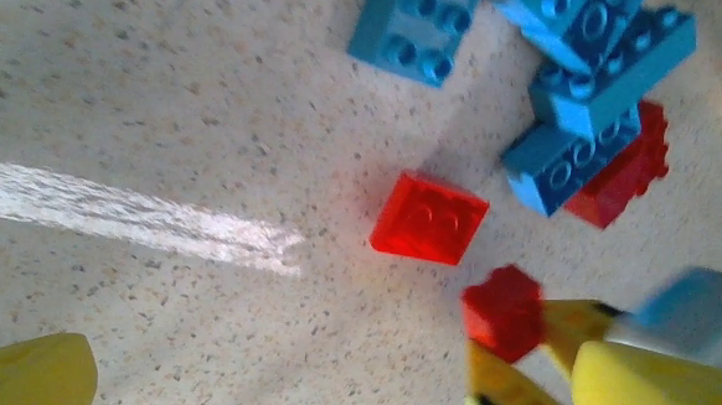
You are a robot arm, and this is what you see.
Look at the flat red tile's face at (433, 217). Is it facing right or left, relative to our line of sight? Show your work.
Normal (right, down, forward): [0.52, 0.39, -0.76]
Result: Right
